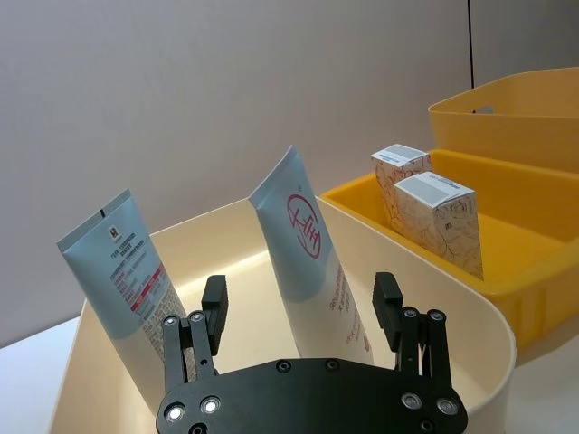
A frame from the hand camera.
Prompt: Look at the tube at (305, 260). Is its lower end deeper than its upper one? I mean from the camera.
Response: Yes.

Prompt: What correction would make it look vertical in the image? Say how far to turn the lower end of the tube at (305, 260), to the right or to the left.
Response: Turn it 19° left.

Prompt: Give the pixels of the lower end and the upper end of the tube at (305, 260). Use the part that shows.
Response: (343, 373) and (269, 155)

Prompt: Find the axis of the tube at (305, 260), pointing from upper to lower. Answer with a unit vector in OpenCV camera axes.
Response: (0.31, 0.91, 0.29)

